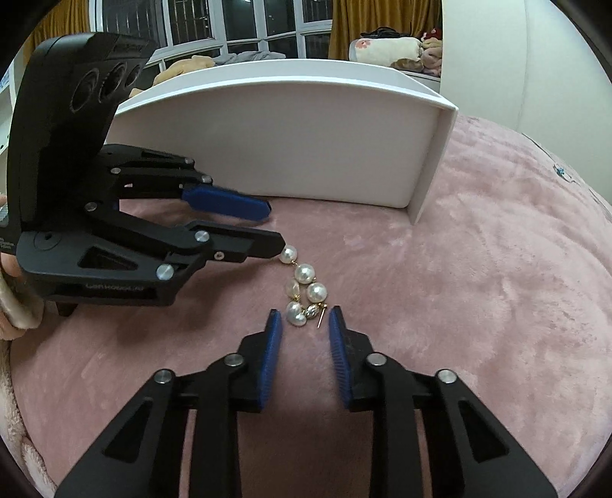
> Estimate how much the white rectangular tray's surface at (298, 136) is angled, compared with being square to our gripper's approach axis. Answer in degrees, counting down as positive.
44
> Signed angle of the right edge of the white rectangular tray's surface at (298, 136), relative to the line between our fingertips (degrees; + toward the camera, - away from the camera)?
6
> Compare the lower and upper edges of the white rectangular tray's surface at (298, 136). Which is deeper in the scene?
lower
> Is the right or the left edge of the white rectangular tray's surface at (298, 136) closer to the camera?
right
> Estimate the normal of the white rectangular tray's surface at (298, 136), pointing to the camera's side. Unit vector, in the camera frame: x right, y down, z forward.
(-0.11, 0.84, -0.54)
